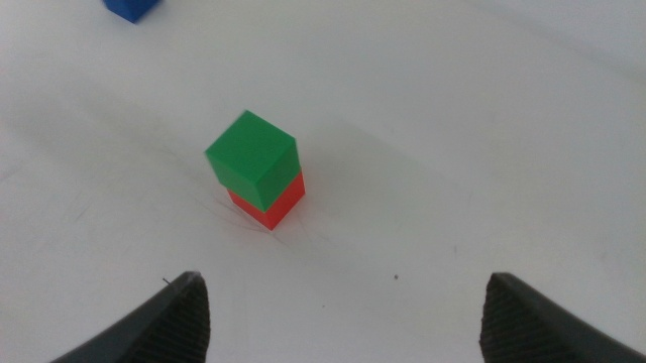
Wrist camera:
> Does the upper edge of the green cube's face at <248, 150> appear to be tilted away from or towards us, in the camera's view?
away from us
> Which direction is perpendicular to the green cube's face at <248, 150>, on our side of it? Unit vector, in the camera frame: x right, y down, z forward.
(0.04, -0.42, -0.91)
